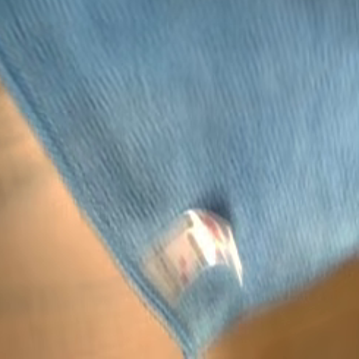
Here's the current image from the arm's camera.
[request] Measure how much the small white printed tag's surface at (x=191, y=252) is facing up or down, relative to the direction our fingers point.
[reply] Down by 2°
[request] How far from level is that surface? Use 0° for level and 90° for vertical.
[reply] 1°
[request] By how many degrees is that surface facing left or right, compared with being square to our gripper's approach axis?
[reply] Right by 12°
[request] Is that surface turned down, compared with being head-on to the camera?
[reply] Yes
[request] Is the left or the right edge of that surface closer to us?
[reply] Left
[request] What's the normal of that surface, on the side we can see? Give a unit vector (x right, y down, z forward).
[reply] (0.22, 0.60, -0.77)
